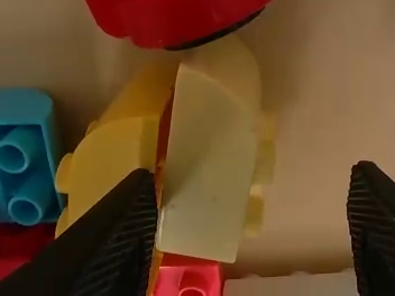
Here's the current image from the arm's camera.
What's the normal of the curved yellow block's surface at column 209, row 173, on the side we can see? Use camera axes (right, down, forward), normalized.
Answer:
(-0.16, 0.45, -0.88)
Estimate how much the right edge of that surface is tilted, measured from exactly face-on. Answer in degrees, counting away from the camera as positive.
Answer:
-9
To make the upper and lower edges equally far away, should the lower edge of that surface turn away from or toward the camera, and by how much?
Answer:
turn it toward the camera by 30°
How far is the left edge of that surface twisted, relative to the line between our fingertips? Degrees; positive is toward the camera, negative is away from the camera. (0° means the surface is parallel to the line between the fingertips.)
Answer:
-3
